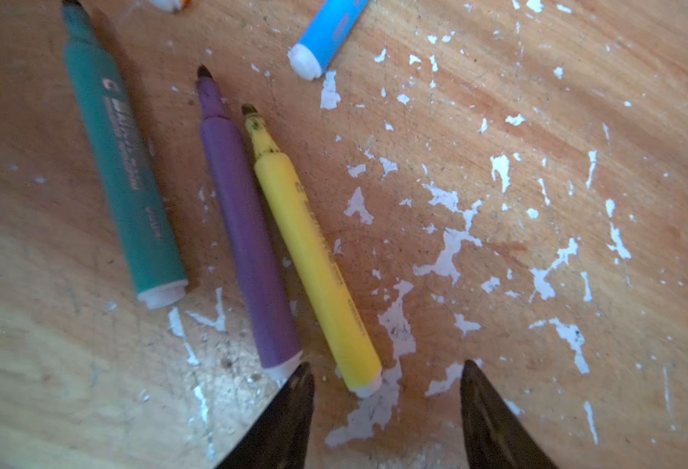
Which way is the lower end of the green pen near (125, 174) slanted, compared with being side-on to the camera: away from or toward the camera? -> toward
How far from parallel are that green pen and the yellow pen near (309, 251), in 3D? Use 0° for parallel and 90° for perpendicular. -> 4°
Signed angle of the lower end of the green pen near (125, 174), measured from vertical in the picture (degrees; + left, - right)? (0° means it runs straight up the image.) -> -18
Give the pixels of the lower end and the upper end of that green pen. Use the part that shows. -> (167, 305) and (70, 0)
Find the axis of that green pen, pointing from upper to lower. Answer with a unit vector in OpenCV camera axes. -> [0.36, 0.93, -0.09]
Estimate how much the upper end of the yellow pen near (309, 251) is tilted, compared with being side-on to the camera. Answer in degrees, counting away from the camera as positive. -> 7
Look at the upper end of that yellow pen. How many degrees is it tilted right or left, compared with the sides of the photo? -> left by 23°
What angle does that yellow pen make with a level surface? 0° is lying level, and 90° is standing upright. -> 1°
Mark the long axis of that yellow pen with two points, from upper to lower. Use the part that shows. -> (246, 104) and (371, 394)
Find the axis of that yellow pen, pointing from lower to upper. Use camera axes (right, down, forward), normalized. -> [-0.42, -0.90, 0.09]
